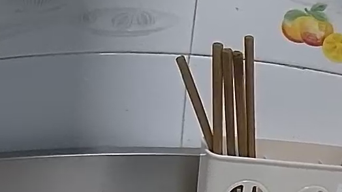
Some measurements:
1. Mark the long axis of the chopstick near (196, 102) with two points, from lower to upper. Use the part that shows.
(213, 149) and (179, 55)
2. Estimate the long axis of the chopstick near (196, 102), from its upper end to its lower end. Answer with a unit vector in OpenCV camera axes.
x=0.34, y=0.86, z=0.39
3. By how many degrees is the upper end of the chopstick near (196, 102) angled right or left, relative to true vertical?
Left by 23 degrees.
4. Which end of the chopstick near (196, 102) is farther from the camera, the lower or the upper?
Lower.
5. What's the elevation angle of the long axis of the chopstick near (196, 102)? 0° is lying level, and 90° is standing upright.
61 degrees.
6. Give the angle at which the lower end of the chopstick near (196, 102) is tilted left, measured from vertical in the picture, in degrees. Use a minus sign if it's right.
-20
